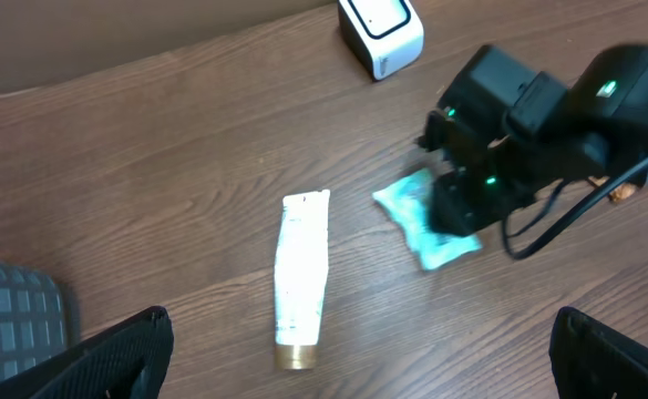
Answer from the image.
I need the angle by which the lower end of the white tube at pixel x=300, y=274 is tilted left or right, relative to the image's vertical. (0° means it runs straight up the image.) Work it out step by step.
Ends: lower x=294, y=368; upper x=306, y=188
Result: left by 4 deg
